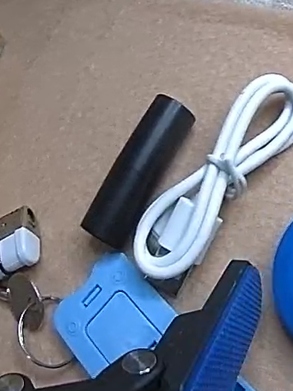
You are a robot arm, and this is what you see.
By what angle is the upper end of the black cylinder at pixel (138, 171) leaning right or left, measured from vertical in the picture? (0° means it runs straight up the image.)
30° right.
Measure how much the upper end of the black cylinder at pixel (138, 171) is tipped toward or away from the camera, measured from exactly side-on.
7° away from the camera.
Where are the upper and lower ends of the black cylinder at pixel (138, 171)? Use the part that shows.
(180, 102) and (99, 242)
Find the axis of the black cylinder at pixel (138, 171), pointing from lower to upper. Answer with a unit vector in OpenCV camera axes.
[0.50, -0.86, 0.09]
